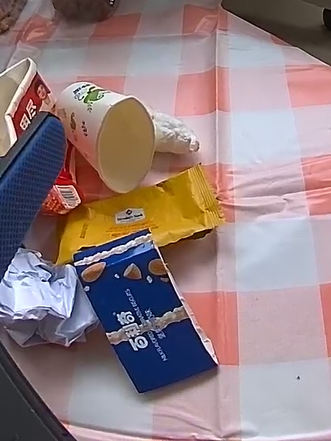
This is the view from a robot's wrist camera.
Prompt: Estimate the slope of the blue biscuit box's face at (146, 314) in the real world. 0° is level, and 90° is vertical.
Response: 25 degrees

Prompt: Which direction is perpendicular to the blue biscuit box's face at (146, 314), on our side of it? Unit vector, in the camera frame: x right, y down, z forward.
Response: [-0.01, -0.07, -1.00]

